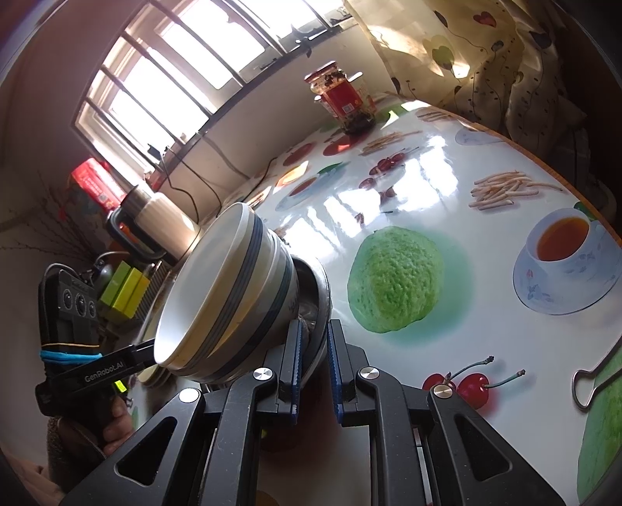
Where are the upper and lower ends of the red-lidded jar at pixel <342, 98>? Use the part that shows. <319, 67> and <363, 131>
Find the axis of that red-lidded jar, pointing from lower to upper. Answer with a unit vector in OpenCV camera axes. (-0.57, -0.62, -0.54)
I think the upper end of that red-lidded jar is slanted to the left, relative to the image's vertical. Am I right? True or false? True.
